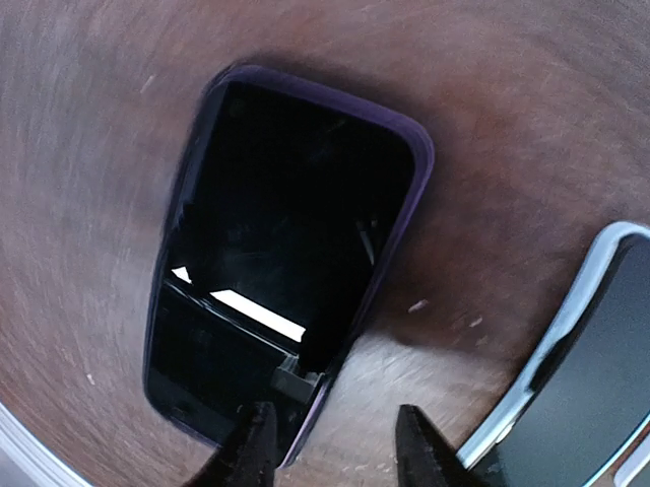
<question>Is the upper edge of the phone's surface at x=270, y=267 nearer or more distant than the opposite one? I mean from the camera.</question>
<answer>nearer</answer>
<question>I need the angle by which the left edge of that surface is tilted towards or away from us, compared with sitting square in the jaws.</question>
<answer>10 degrees away from us</answer>
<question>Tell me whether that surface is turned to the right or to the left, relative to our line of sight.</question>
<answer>to the left</answer>
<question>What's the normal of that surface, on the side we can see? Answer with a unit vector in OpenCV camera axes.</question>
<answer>[-0.19, 0.19, -0.96]</answer>
